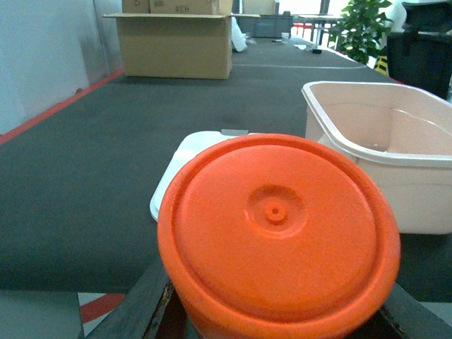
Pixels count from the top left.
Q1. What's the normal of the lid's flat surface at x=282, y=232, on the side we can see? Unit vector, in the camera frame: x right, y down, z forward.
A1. x=-0.01, y=-0.30, z=-0.95

